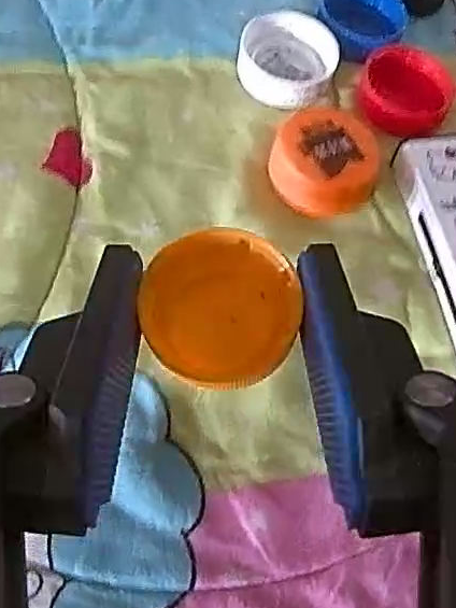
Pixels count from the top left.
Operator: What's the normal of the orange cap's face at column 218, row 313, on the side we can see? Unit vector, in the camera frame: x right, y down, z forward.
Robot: (0.06, -0.10, -0.99)
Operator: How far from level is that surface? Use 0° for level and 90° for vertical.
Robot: 20 degrees
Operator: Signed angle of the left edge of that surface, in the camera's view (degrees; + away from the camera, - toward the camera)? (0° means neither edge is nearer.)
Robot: -3
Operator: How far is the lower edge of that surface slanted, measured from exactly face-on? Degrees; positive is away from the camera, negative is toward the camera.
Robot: -5
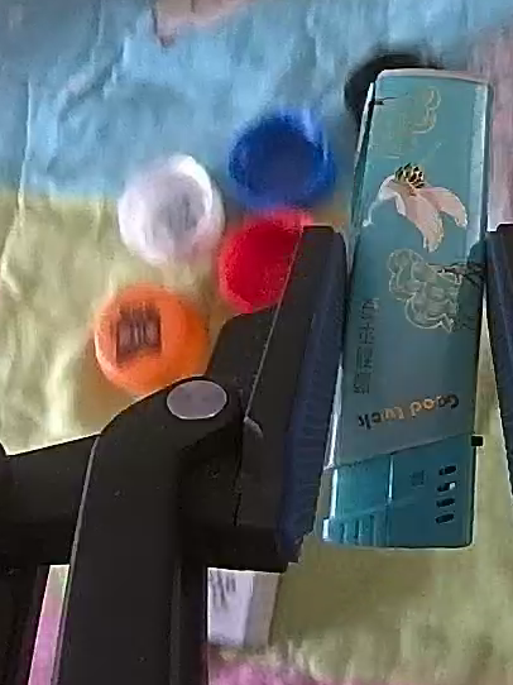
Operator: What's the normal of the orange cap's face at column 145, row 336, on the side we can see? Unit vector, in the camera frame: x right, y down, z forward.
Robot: (-0.35, -0.31, -0.89)
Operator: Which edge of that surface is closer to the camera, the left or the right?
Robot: the right edge
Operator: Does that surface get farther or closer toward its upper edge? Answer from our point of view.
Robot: farther
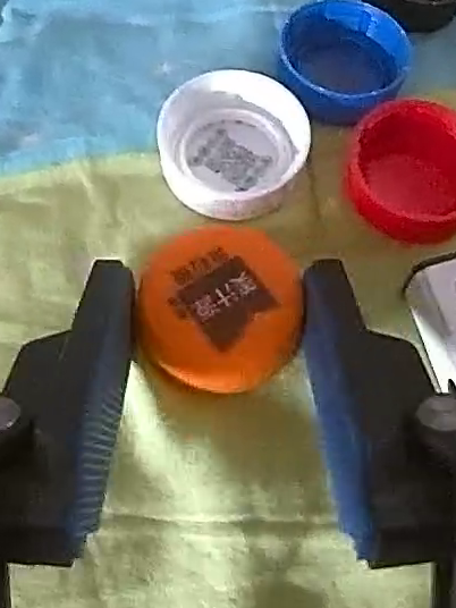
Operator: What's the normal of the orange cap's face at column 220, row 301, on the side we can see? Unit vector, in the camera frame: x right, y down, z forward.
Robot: (0.03, -0.40, -0.92)
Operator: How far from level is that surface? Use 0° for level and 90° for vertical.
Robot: 2 degrees
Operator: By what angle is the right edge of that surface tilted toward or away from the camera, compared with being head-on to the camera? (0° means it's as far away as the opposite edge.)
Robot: away from the camera by 1 degree
